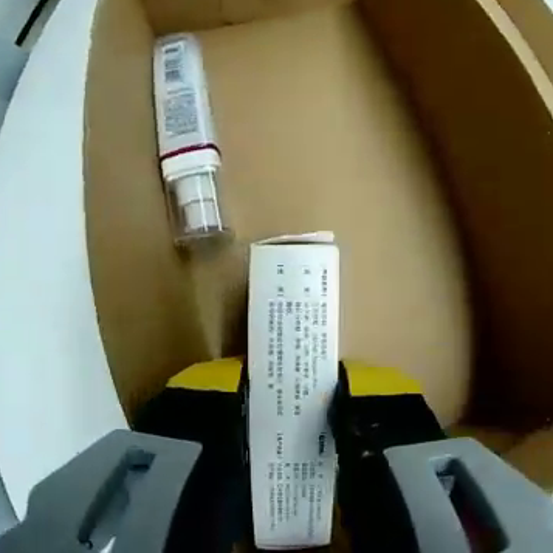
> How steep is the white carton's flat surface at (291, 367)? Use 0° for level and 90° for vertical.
0 deg
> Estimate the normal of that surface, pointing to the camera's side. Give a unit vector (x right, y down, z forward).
x=-0.02, y=-0.04, z=-1.00
